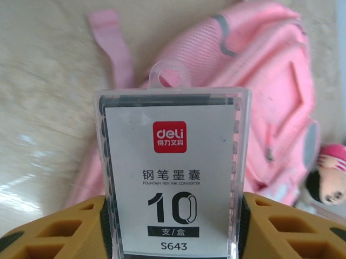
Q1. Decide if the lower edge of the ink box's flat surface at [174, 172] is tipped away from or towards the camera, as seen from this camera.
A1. away

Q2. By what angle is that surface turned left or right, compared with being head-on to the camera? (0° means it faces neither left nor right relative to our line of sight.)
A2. 2 deg left

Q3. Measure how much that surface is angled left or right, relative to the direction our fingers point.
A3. 2 deg left

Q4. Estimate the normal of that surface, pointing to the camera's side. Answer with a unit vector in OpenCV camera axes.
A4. [-0.04, 0.23, -0.97]

